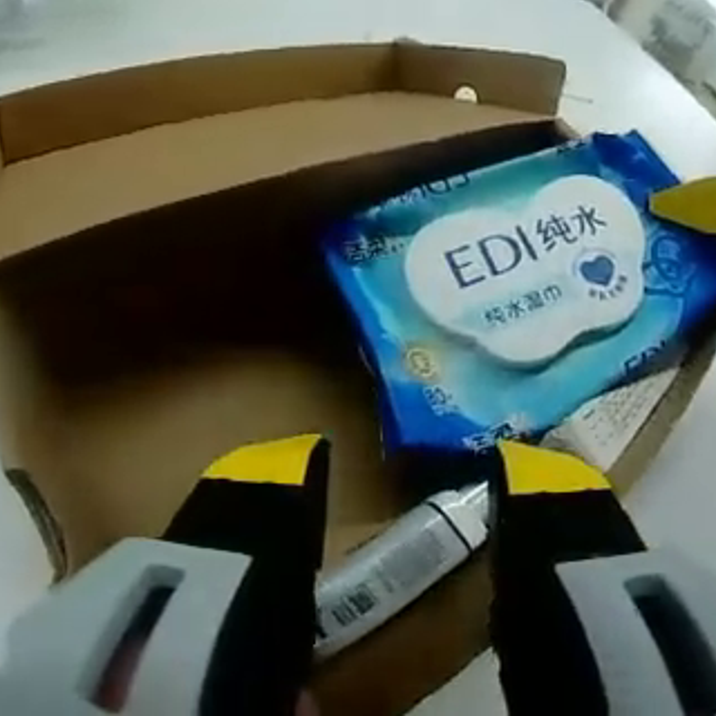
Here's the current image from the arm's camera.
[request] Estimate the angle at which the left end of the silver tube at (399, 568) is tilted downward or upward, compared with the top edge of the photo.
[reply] Downward by 38°.
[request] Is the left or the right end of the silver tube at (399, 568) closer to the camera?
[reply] The left end.
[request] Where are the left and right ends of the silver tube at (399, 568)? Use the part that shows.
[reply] (299, 638) and (492, 487)
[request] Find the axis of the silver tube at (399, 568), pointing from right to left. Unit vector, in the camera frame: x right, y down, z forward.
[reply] [-0.77, 0.45, -0.45]
